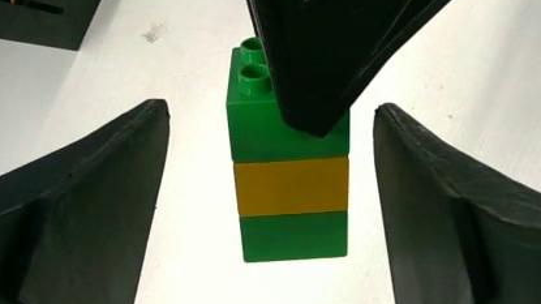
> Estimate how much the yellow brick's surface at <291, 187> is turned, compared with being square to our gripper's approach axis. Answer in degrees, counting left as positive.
1
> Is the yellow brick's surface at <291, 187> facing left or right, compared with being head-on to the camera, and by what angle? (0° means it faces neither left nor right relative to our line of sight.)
1° left
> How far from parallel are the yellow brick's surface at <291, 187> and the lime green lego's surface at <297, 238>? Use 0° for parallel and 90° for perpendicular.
1°
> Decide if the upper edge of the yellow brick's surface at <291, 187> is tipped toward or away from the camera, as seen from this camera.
toward
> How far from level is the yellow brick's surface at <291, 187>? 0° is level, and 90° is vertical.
38°
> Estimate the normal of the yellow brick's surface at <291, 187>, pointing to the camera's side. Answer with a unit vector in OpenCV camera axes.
[-0.04, 0.61, -0.79]
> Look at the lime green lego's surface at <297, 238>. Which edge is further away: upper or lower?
lower
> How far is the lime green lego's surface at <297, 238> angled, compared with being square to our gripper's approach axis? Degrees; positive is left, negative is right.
1
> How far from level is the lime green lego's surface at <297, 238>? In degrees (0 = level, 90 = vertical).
39°
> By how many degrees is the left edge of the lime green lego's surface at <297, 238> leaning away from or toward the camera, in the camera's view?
1° away
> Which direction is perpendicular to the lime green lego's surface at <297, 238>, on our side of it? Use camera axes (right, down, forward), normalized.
[-0.05, 0.62, -0.78]
